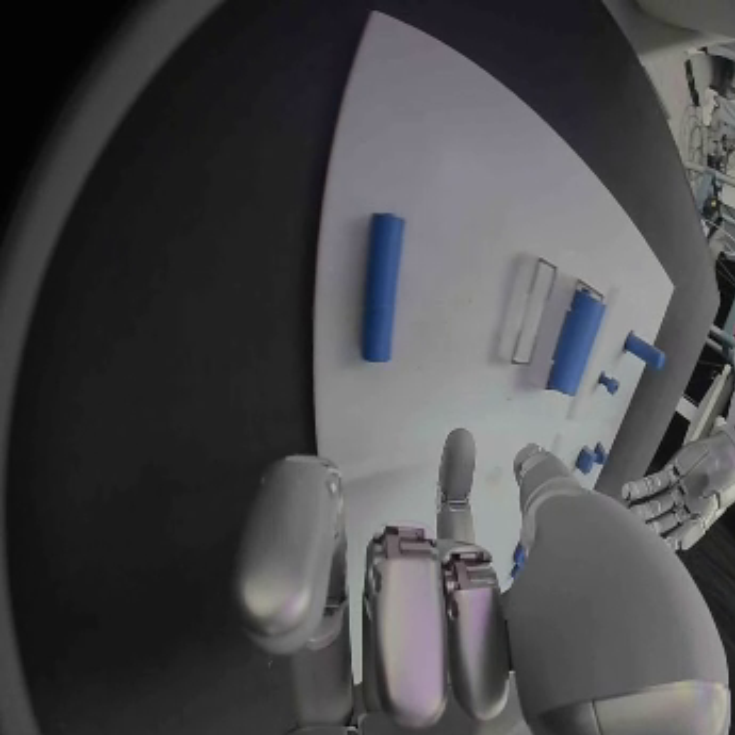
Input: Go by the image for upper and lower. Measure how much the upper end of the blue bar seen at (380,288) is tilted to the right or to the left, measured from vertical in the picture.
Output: 6 deg to the right
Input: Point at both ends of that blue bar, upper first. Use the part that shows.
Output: (389,213) and (374,361)
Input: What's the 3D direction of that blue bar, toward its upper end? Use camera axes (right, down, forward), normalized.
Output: [0.04, -0.95, -0.32]
